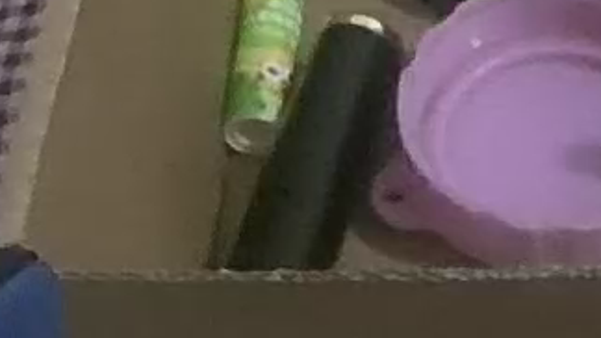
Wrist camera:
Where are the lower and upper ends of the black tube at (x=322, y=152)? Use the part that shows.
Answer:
(x=278, y=289) and (x=367, y=16)
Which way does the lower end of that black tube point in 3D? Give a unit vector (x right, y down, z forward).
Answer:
x=-0.28, y=0.83, z=-0.49
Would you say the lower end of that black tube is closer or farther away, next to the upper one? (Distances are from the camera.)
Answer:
Closer.
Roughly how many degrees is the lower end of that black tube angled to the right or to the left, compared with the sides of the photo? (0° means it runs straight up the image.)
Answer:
Left by 18 degrees.
